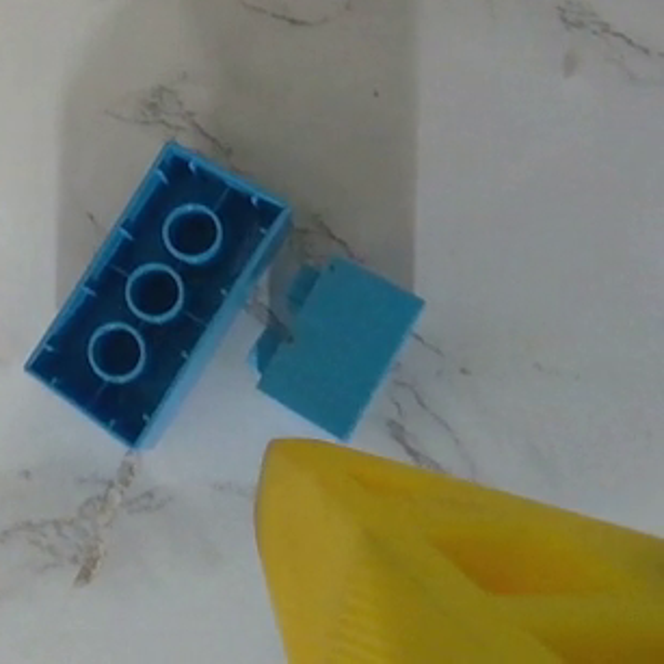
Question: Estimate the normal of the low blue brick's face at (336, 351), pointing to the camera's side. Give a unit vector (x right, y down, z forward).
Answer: (0.00, -0.09, -1.00)

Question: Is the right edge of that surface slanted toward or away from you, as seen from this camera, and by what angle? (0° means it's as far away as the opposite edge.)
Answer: 0 degrees

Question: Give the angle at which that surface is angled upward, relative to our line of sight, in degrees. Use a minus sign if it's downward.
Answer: 4

